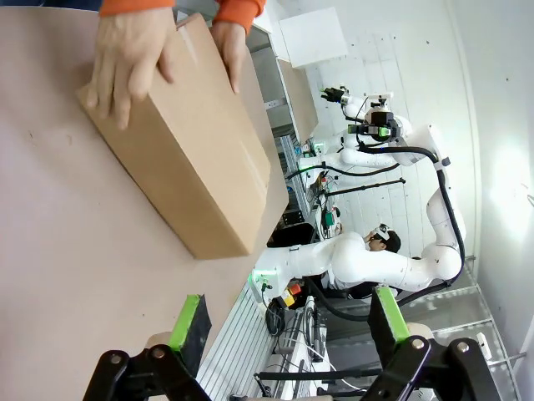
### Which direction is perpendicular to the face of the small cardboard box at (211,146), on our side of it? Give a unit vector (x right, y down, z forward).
x=0.93, y=-0.14, z=-0.34

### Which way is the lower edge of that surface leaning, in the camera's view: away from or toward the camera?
Toward.

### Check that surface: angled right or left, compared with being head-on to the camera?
Right.

